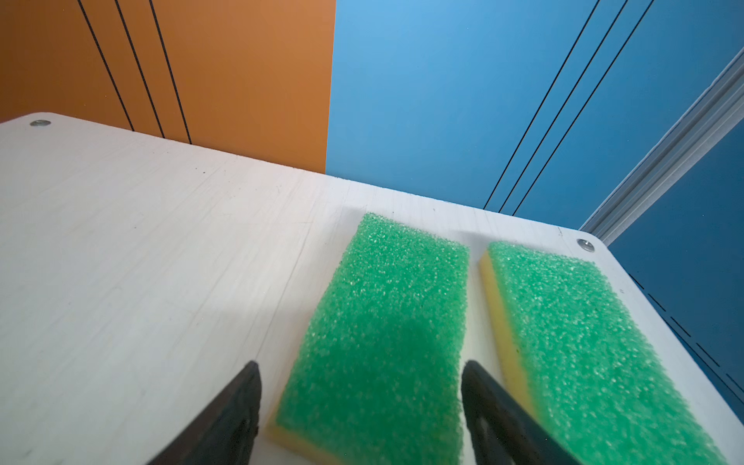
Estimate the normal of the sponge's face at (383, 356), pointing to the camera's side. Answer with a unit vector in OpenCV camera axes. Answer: [0.15, -0.72, -0.68]
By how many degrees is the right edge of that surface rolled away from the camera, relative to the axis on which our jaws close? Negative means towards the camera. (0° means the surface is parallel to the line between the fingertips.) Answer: 7
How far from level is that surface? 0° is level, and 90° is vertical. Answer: 2 degrees
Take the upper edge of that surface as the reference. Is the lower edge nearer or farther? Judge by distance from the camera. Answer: Nearer
